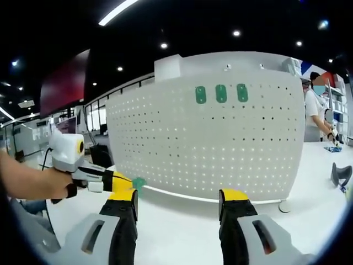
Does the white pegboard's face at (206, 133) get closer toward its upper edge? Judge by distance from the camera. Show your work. Normal (right, down, forward): x=-0.42, y=0.17, z=-0.89
Result: Yes.
